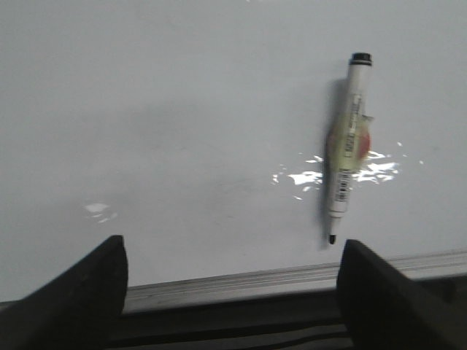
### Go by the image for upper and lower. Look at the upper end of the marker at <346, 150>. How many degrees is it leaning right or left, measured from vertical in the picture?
right by 9 degrees

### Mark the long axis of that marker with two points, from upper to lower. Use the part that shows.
<362, 52> and <331, 243>

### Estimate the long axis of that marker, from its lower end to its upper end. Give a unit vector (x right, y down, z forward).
[0.11, -0.98, -0.19]

